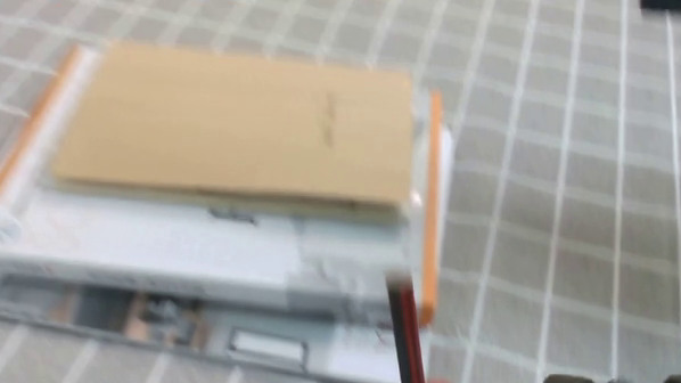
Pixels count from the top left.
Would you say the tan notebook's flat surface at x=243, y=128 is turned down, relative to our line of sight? no
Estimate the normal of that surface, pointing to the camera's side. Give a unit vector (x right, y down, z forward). [0.05, -0.71, -0.70]
